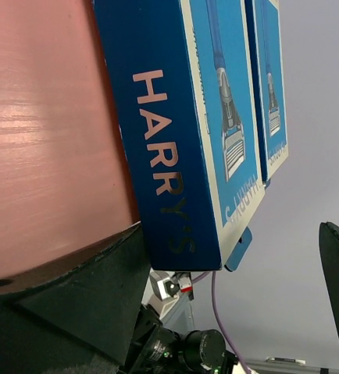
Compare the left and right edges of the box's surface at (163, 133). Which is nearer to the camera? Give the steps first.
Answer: Normal (right, down, forward): x=-0.38, y=0.25, z=-0.89
Result: right
